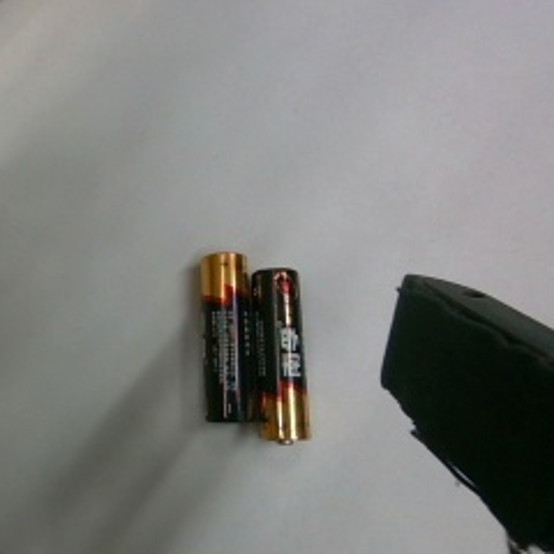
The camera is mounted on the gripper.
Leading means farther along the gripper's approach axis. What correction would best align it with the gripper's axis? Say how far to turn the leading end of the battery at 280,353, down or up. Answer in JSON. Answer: {"turn": "down", "degrees": 61}
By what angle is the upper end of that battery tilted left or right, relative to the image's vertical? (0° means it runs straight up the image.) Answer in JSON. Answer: {"direction": "left", "degrees": 4}
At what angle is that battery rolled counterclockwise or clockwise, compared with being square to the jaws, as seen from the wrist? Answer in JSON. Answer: {"direction": "none", "degrees": 0}
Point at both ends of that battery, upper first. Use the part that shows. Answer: 274,268 and 286,442
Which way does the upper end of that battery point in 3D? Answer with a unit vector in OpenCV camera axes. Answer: x=-0.07, y=-0.98, z=0.19
